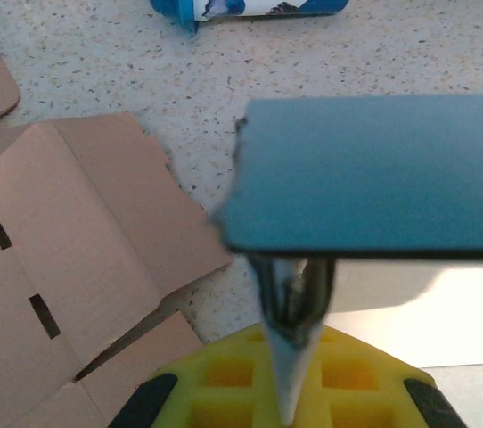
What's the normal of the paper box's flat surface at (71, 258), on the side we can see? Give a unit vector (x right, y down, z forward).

(-0.28, -0.14, -0.95)

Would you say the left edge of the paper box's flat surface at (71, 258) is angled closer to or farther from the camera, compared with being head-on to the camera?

Farther.

